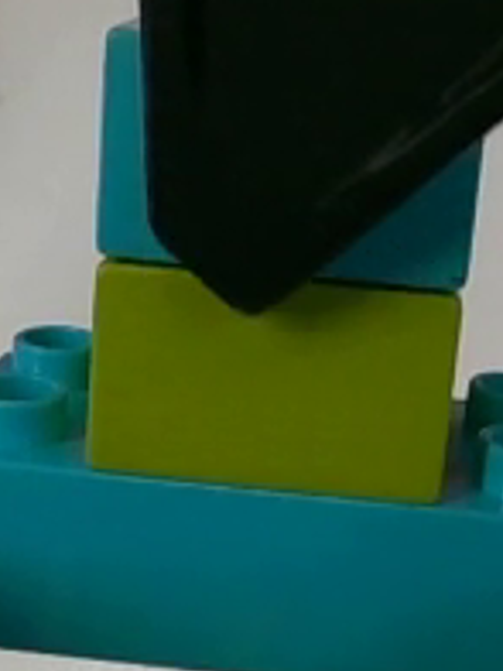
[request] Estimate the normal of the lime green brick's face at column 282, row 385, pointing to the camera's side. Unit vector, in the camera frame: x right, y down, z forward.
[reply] (-0.11, 0.32, -0.94)
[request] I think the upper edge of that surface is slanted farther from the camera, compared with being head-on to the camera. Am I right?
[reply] No.
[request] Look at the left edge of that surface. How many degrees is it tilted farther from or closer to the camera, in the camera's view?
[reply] Farther by 6 degrees.
